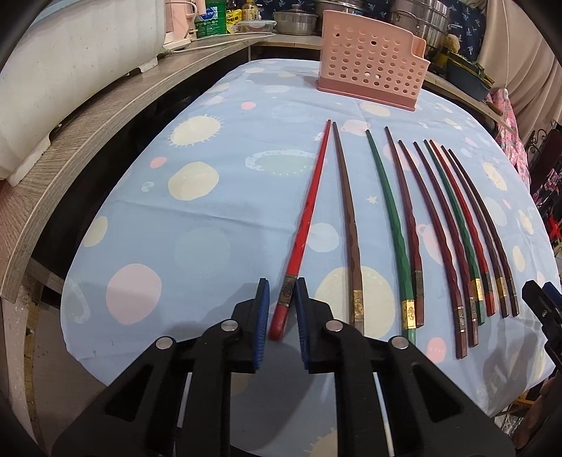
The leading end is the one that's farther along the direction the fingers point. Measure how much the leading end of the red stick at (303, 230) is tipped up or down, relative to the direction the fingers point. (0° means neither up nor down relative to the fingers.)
Up by 42°.

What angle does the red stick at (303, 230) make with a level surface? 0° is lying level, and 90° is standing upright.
0°.

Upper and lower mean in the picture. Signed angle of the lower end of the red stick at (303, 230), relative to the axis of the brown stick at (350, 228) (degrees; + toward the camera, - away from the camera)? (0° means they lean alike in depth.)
0

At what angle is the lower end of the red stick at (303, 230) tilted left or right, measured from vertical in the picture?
Left by 14°.

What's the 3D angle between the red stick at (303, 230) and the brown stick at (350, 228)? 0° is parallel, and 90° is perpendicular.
10°.

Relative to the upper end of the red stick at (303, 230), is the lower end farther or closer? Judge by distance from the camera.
Closer.

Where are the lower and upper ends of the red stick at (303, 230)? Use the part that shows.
(273, 340) and (329, 119)

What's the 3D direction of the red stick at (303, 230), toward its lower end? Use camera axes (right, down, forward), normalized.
x=-0.26, y=0.81, z=-0.53

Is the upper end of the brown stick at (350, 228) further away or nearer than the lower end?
Further away.

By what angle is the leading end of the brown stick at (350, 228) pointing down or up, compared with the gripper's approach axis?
Up by 41°.

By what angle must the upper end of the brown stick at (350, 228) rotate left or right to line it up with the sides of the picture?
Turn it right by 6°.

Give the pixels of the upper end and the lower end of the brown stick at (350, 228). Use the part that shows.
(333, 122) and (356, 334)

